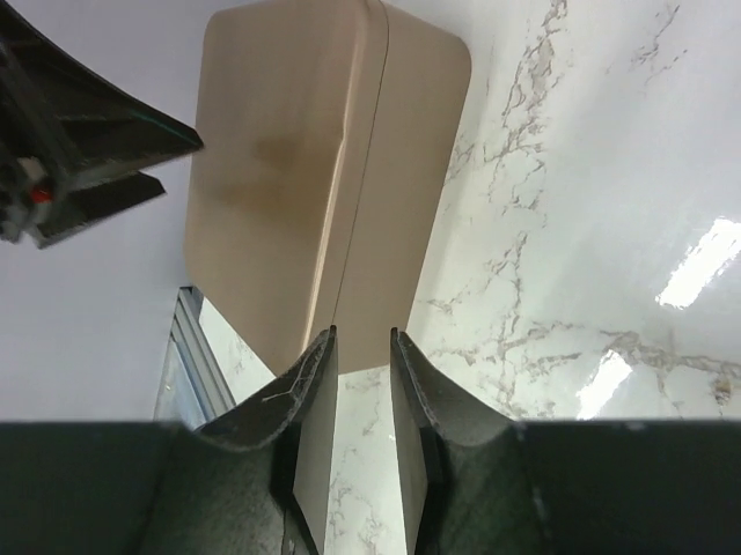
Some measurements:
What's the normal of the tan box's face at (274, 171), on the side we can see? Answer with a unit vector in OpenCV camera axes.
x=-0.76, y=0.03, z=-0.65

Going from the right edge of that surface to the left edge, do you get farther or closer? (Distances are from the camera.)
Farther

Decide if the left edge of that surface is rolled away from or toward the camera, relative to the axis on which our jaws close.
Away from the camera

